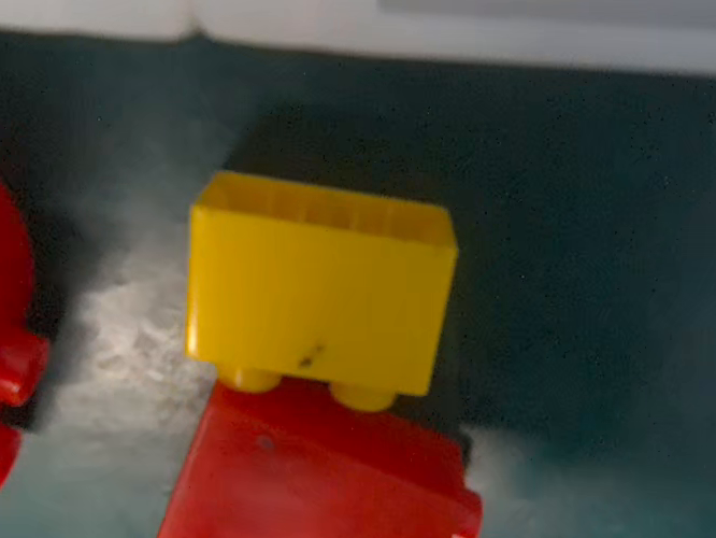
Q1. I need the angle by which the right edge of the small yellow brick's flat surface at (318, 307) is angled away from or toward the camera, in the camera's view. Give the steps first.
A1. Normal (right, down, forward): [-0.02, 0.32, -0.95]
Result: 4 deg toward the camera

